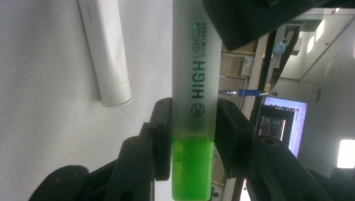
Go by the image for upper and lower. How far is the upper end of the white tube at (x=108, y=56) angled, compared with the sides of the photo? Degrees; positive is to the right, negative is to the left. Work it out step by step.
Ends: upper (x=98, y=0); lower (x=116, y=105)
Result: -10
